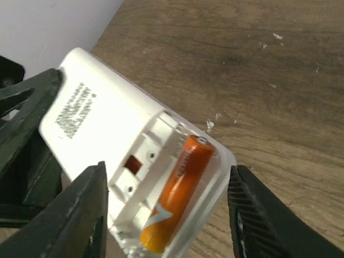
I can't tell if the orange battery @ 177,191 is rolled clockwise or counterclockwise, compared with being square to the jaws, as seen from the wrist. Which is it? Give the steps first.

Ends: upper 202,137; lower 149,251
Axis, lower to upper (right, down, forward): x=0.42, y=-0.90, z=-0.16
Fingers: x=0.02, y=-0.57, z=0.82
Result: CW

